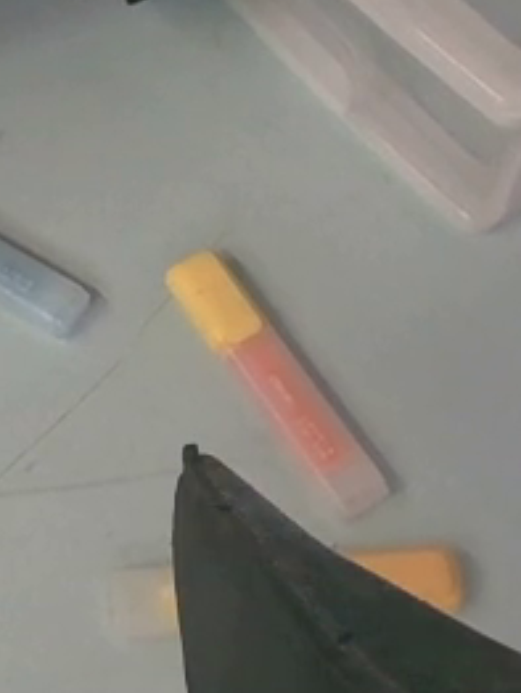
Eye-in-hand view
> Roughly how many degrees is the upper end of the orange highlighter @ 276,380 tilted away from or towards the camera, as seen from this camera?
away by 17 degrees
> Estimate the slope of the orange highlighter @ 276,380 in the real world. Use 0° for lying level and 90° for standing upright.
3 degrees
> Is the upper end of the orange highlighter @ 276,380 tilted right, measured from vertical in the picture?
no
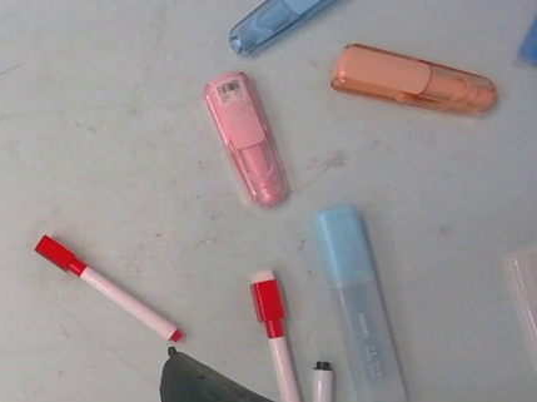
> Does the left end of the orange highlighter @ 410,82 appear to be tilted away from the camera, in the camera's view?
no
